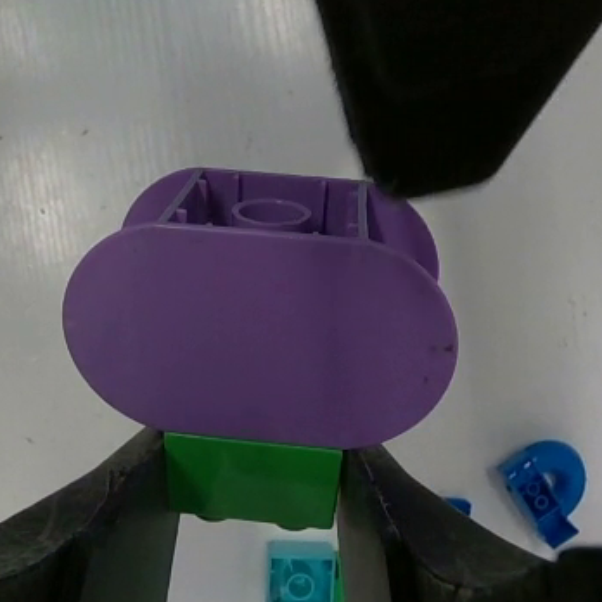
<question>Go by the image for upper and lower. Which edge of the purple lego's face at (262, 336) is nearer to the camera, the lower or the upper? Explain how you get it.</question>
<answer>Normal (right, down, forward): (-0.10, 0.41, -0.91)
Result: upper</answer>
